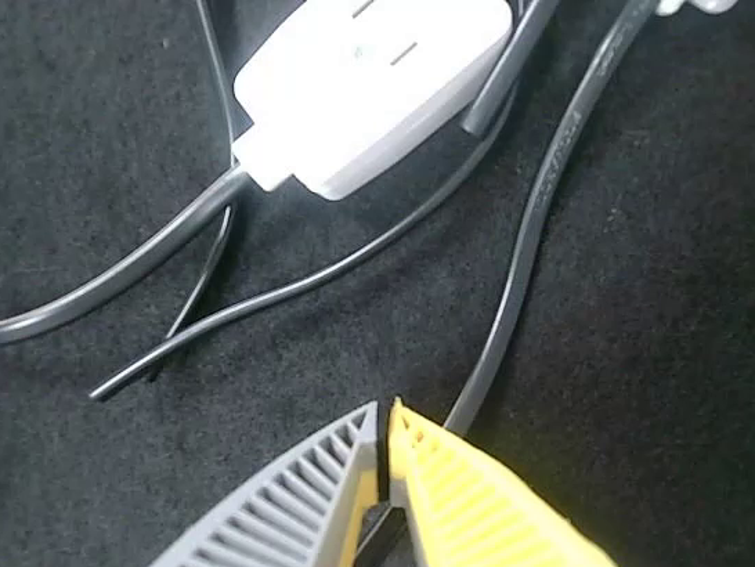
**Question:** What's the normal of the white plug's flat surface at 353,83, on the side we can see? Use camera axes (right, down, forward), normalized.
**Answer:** [-0.18, -0.03, -0.98]

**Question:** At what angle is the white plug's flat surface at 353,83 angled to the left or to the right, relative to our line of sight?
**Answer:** 13 degrees left.

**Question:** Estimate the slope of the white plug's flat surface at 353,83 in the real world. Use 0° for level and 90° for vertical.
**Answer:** 5 degrees.

